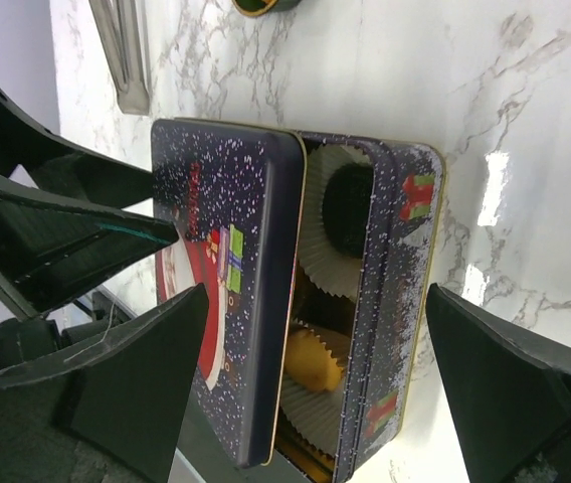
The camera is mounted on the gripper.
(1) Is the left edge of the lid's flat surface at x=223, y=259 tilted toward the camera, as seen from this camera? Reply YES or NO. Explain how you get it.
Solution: Normal (right, down, forward): x=-0.82, y=0.06, z=-0.56
Result: NO
